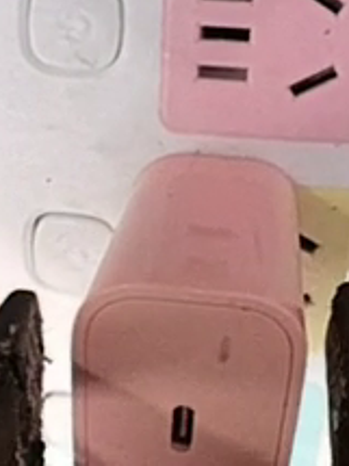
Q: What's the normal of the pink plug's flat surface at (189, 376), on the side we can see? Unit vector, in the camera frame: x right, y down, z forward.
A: x=-0.13, y=0.44, z=-0.89
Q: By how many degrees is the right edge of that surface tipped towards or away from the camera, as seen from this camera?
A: 8 degrees towards
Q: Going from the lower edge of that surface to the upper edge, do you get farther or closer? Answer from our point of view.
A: closer
